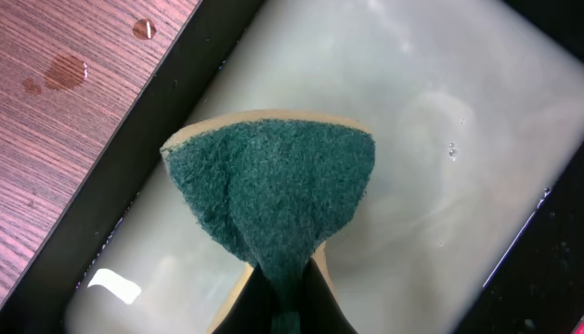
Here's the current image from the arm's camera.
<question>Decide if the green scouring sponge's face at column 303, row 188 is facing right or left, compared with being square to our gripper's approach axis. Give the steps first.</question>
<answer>Normal (right, down, forward): (0.22, 0.06, -0.97)
Fingers: (-0.01, -0.44, 0.90)
Result: Right.</answer>
